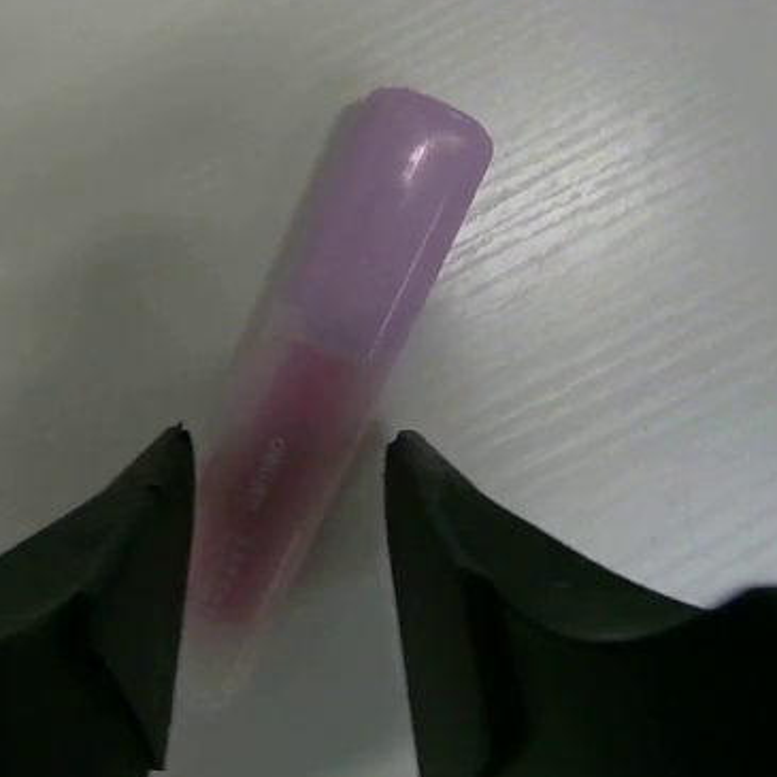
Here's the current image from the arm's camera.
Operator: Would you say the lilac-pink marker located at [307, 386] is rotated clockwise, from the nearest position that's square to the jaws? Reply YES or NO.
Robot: YES
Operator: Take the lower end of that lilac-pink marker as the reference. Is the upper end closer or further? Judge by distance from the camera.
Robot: Closer
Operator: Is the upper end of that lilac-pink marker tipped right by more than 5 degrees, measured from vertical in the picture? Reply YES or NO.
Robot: YES
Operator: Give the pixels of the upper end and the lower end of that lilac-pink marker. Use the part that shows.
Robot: [422, 94] and [186, 692]
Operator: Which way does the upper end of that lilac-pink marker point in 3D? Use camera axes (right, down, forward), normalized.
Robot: x=0.38, y=-0.91, z=-0.16
